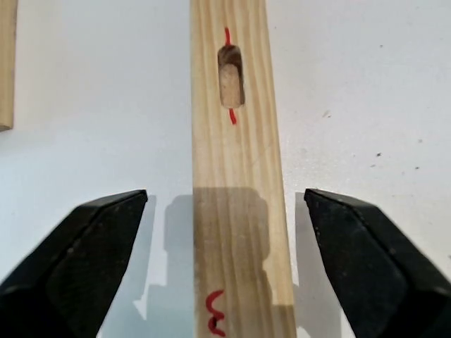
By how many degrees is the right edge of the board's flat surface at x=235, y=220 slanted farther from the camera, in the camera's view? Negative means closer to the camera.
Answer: 3
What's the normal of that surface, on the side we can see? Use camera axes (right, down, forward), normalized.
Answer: (0.01, -0.24, -0.97)
